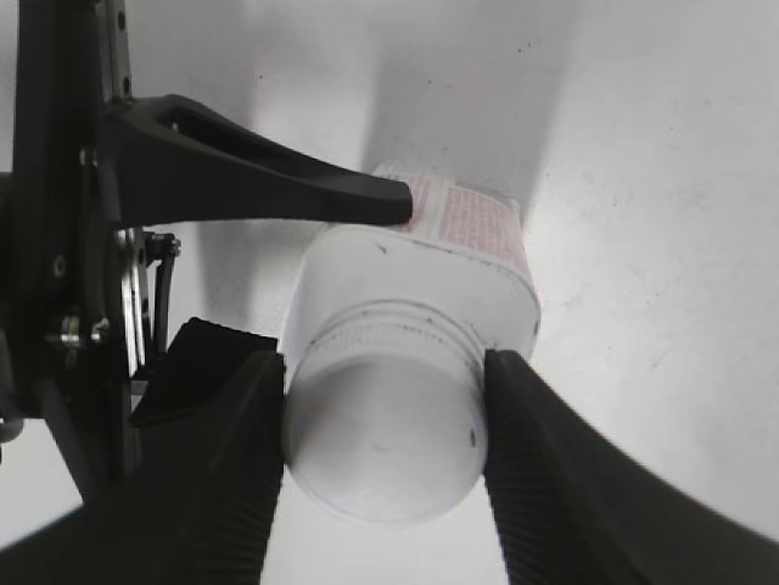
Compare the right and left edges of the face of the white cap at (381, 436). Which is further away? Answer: The left edge
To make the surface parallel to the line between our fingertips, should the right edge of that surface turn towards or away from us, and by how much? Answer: Turn it away from us by 8 degrees
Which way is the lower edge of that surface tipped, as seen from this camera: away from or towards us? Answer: Away from us
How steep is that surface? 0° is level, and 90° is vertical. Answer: 9 degrees
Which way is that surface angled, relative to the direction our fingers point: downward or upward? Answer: Upward
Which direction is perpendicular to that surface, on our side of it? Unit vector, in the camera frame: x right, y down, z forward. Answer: [-0.12, 0.27, -0.96]
